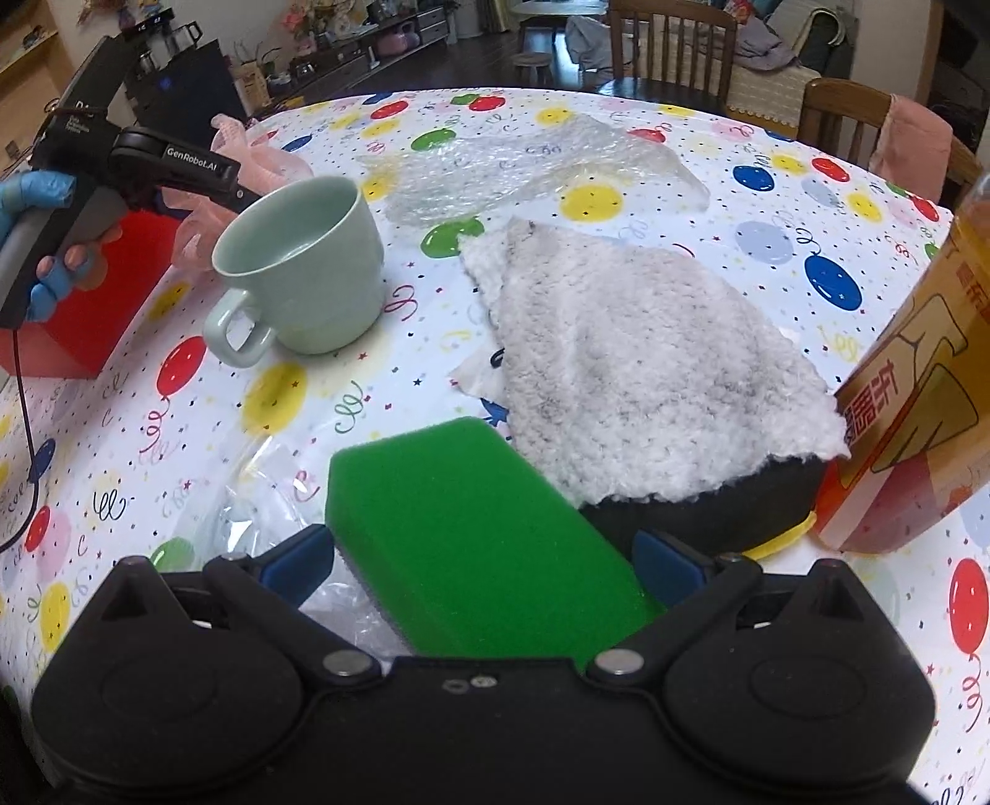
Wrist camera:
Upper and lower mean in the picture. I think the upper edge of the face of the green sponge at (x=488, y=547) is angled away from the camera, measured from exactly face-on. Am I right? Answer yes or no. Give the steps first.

Normal (right, down, forward): (0.05, -0.77, -0.63)
Result: yes

